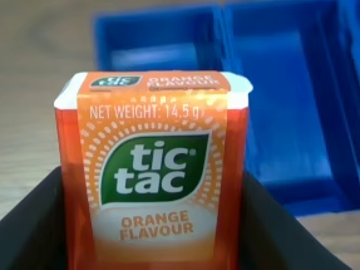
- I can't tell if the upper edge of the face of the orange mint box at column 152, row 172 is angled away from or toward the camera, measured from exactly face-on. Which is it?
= Toward the camera.
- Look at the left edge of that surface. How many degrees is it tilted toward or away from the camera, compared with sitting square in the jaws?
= Toward the camera by 5°.
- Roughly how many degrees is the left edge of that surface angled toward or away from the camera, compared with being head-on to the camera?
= Toward the camera by 2°.
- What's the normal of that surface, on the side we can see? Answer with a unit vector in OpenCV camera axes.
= [0.10, 0.43, -0.90]
